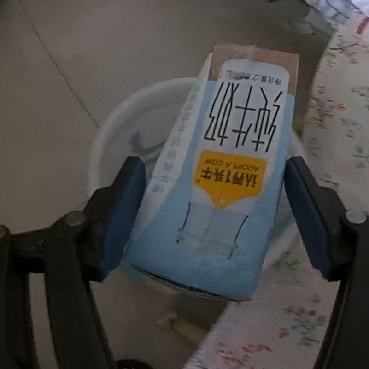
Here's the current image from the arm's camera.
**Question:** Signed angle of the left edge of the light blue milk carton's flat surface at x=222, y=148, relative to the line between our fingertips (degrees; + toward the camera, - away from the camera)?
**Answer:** -6

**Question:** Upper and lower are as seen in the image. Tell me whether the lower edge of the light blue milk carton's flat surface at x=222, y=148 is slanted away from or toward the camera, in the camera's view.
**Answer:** Toward.

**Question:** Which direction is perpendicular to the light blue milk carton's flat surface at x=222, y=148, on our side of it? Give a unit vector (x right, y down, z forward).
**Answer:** (-0.18, -0.26, -0.95)

